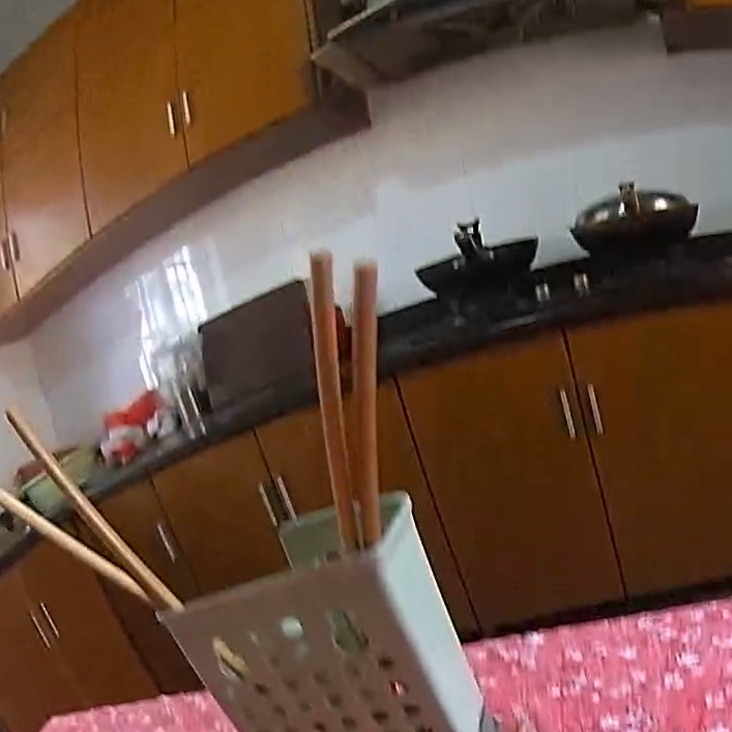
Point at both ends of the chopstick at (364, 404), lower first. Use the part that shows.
(372, 547) and (367, 261)
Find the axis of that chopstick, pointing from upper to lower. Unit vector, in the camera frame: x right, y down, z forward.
[0.03, 0.91, 0.41]
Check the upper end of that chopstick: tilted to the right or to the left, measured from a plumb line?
right
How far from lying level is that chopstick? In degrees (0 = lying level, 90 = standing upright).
64°
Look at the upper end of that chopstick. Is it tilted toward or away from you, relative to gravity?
toward
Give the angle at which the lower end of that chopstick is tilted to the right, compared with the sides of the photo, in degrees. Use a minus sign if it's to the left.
1
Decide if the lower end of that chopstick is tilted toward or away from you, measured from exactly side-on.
away
